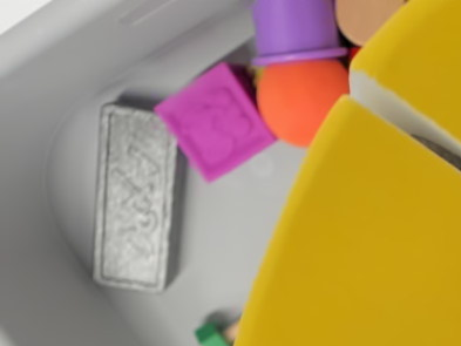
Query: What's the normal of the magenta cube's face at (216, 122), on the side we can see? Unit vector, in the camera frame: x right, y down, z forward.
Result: (-0.24, 0.09, -0.97)
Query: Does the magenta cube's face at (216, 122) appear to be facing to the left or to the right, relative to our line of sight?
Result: Left
